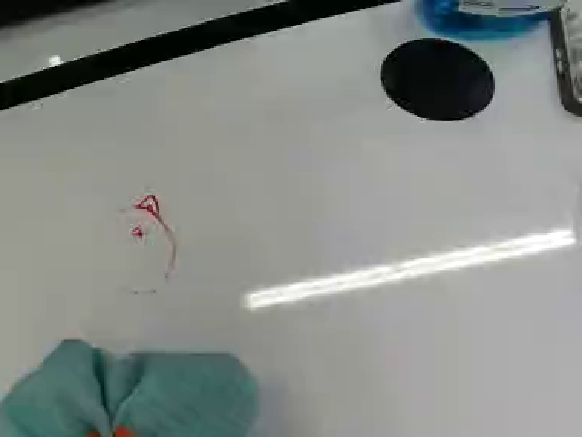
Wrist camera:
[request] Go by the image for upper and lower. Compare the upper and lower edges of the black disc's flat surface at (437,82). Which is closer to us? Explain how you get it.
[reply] Normal (right, down, forward): [0.24, -0.56, -0.80]
Result: lower
